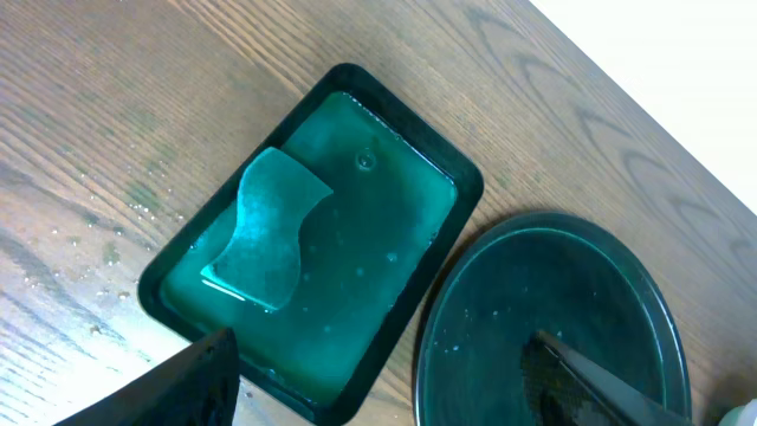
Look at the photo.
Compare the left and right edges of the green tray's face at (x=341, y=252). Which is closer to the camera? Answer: left
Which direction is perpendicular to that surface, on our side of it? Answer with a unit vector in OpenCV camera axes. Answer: [0.36, -0.21, -0.91]
